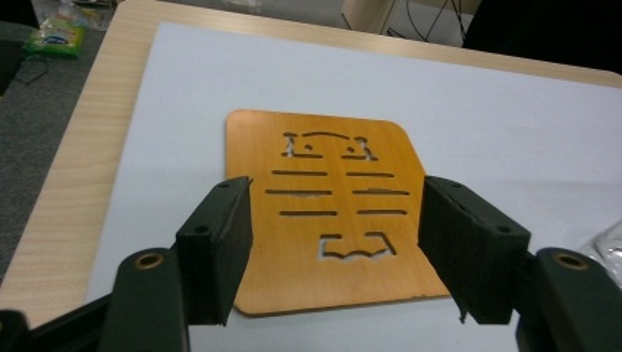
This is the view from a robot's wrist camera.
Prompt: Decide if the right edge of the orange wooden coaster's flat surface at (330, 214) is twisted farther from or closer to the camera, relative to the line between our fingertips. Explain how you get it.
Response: Normal (right, down, forward): [0.23, -0.63, -0.74]
Line between the fingertips: [1.00, 0.00, 0.00]
Result: Farther

